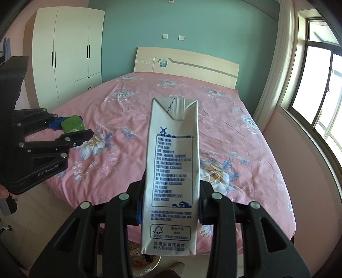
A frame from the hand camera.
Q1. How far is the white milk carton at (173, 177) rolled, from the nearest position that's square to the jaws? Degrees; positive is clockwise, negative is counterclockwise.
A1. 3

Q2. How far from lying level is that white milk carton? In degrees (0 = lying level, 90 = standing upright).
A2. 30°.

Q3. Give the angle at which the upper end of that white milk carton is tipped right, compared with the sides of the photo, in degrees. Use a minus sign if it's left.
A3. 2

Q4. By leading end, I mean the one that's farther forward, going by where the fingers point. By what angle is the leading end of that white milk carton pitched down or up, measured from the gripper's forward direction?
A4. Up by 54°.

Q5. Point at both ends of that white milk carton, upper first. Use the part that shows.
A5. (175, 97) and (169, 256)

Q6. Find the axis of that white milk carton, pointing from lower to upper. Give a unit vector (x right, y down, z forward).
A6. x=0.04, y=-0.93, z=0.38

